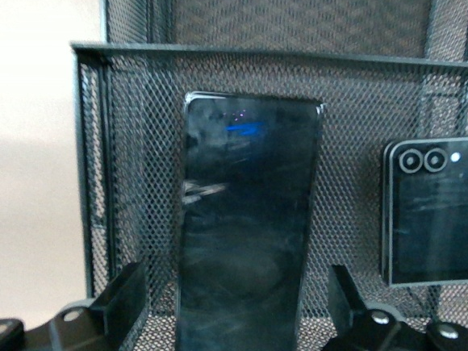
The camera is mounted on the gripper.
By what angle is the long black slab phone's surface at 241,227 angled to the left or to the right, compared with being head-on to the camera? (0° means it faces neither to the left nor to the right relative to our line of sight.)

3 deg left

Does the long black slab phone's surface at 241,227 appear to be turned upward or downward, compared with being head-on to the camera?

down

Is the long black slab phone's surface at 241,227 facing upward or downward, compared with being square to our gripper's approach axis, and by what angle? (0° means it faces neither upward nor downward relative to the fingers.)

3 deg down

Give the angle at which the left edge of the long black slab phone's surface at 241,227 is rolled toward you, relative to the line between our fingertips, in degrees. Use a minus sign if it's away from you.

0

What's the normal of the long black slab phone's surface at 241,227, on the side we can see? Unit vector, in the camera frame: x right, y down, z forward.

(-0.07, 0.22, -0.97)

